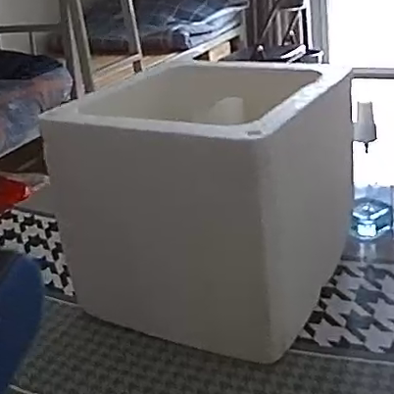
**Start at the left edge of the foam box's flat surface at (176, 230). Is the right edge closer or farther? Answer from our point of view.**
closer

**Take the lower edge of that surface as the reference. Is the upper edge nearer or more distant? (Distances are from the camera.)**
nearer

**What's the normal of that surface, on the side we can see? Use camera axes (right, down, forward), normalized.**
x=-0.49, y=0.41, z=-0.77

